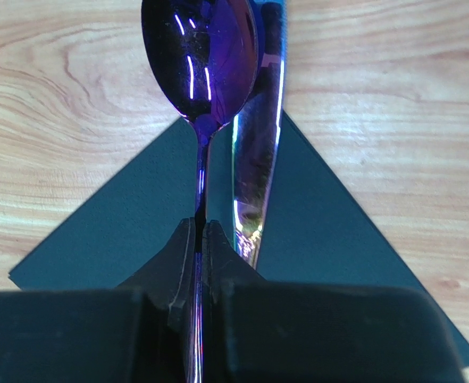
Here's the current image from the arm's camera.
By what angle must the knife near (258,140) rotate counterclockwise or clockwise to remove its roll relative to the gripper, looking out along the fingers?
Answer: turn it 4 deg counterclockwise
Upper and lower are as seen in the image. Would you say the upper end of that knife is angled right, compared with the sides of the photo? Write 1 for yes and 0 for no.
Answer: 1
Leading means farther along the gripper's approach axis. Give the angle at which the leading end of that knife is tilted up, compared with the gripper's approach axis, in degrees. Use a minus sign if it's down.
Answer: 67
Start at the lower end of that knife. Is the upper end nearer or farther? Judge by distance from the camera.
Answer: nearer
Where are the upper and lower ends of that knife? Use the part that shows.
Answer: (278,0) and (239,265)
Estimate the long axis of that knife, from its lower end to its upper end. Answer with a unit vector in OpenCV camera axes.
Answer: x=0.11, y=-0.88, z=-0.46
